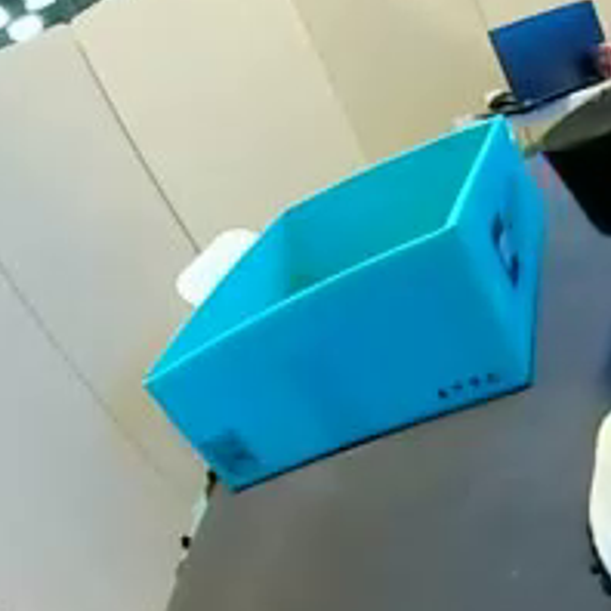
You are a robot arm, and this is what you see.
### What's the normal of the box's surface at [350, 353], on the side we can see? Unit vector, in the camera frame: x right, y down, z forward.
x=-0.27, y=0.50, z=-0.82

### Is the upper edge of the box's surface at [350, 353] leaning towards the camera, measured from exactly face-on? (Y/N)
Y

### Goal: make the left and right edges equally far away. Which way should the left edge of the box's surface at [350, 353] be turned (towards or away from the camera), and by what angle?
Turn it 15 degrees towards the camera.

